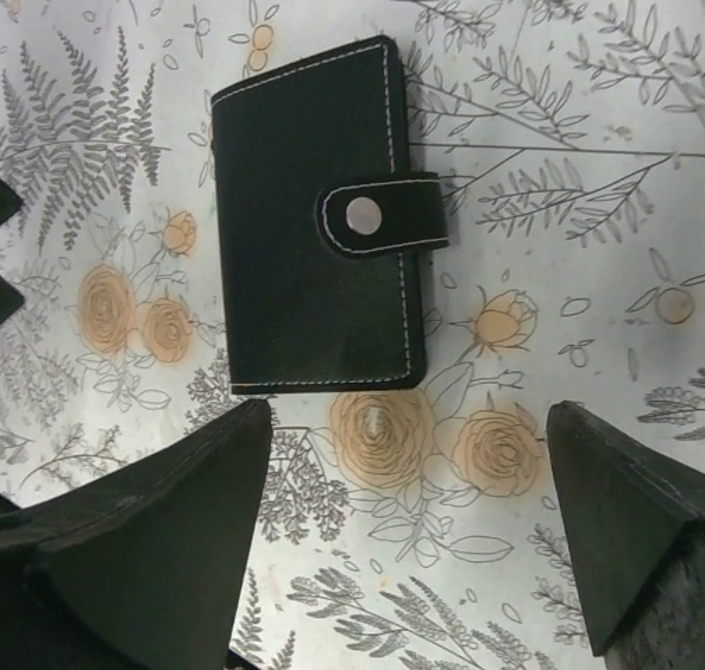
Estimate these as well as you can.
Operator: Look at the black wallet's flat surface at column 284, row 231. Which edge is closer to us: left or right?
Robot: The right edge.
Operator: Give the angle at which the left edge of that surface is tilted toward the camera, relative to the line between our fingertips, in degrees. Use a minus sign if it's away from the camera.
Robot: -27
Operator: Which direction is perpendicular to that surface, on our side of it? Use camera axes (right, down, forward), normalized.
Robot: x=-0.54, y=0.03, z=-0.84
